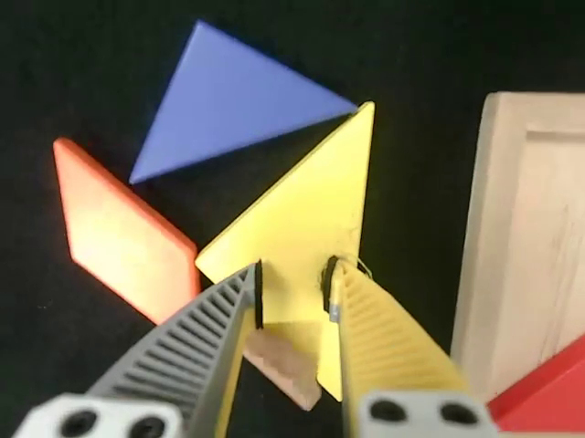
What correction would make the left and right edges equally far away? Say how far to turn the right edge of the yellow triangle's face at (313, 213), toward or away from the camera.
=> Turn it toward the camera by 4°
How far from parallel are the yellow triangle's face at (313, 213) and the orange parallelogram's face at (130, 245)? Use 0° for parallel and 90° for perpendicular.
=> 1°
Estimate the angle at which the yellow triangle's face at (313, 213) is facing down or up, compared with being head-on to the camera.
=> Down by 14°
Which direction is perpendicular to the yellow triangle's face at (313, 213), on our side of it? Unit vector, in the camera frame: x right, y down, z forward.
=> (0.01, 0.25, -0.97)
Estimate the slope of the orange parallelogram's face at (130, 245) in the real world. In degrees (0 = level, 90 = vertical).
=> 2°
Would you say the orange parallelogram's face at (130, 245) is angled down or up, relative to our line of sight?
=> Down
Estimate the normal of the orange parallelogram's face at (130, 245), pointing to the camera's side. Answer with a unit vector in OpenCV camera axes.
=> (0.03, 0.25, -0.97)
